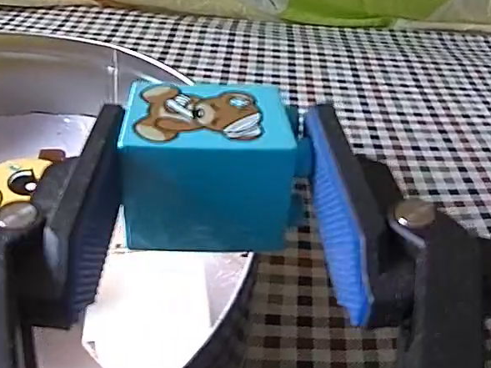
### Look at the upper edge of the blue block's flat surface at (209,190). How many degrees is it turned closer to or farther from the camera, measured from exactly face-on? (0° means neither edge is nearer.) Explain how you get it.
Normal (right, down, forward): (0.09, 0.62, -0.78)
Result: closer by 39°

